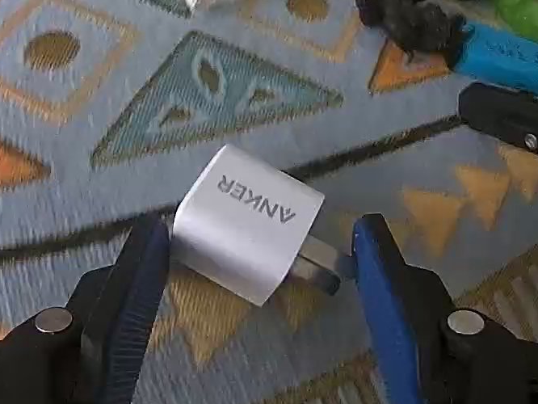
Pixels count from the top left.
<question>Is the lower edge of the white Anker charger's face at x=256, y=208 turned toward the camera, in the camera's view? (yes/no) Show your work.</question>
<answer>Normal (right, down, forward): [0.18, -0.42, -0.89]
Result: yes</answer>
